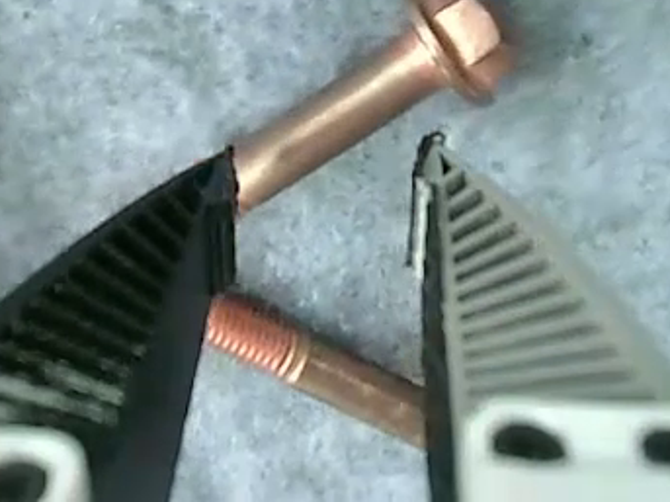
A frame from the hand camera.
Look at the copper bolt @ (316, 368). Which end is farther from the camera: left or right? Right.
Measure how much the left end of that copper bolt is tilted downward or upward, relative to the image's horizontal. 27° up.
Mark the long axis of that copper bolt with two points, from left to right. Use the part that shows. (208, 312) and (430, 426)
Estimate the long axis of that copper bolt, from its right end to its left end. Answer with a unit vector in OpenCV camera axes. (-0.84, -0.44, -0.33)
